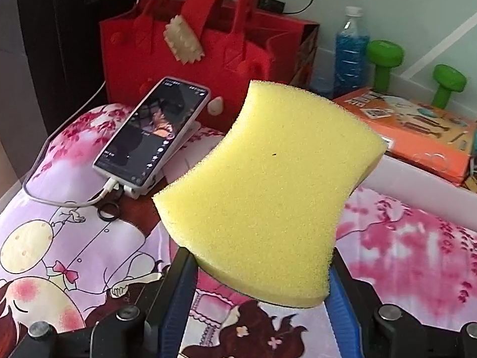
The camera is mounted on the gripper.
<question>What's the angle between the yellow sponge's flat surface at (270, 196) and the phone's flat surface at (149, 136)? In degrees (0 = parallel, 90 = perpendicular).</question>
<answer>1 degree</answer>
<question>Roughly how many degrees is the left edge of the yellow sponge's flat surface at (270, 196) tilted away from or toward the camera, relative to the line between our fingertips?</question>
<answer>toward the camera by 4 degrees</answer>
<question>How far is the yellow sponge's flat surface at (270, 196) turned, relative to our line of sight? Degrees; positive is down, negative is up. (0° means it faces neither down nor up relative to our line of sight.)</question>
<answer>-27</answer>
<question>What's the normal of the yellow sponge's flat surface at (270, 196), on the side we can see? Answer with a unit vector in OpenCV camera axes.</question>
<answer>(0.03, -0.50, -0.87)</answer>
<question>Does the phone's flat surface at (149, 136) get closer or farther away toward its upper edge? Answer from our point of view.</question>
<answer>farther away</answer>
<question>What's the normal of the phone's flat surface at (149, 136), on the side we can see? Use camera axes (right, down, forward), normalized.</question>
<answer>(0.01, -0.51, -0.86)</answer>
